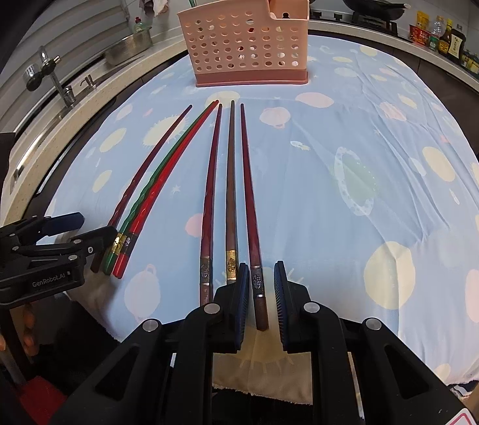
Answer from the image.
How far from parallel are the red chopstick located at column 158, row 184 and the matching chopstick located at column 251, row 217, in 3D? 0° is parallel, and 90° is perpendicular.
20 degrees.
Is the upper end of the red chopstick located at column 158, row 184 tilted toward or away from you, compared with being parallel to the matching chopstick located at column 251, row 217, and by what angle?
14 degrees toward me.
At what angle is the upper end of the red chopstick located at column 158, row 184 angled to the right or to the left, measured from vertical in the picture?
30 degrees to the right.
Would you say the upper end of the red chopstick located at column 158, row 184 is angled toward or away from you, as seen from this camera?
Away from me.
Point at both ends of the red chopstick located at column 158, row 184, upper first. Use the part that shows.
column 218, row 101 and column 116, row 277
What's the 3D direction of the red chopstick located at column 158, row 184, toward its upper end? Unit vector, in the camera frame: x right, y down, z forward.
x=0.30, y=-0.84, z=0.45
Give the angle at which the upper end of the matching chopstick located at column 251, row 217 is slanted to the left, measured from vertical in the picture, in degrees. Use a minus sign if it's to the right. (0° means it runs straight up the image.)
5
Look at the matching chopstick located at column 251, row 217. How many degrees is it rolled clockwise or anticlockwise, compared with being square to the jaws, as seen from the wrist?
9 degrees anticlockwise.
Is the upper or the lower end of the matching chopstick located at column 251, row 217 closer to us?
The lower end.
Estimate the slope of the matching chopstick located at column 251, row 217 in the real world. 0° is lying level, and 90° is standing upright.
1 degree.
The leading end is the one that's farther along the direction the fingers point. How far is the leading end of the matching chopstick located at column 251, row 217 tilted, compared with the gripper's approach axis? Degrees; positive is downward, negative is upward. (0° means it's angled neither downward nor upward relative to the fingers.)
-46
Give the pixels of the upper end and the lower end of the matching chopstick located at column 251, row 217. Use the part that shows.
column 242, row 103 and column 263, row 330
